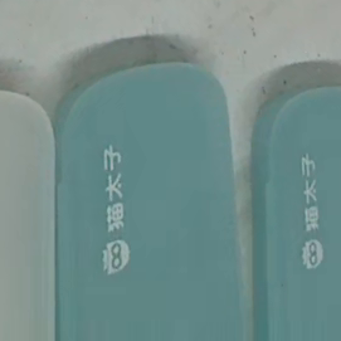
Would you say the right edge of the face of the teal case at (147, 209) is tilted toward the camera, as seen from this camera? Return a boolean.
false
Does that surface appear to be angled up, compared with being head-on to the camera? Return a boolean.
false
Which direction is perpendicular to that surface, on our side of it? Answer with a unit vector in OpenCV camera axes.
[0.45, 0.18, -0.87]
